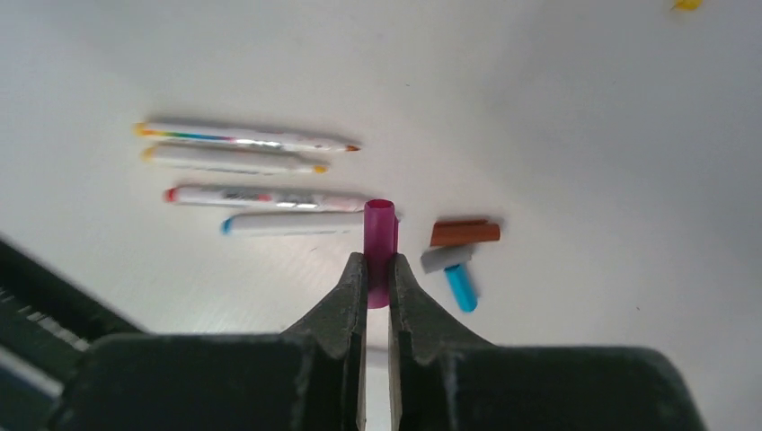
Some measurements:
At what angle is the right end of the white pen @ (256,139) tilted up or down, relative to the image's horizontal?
Down by 5°.
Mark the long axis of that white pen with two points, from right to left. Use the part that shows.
(359,147) and (135,129)
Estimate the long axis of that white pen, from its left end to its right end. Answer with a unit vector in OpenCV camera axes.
(1.00, 0.09, -0.04)
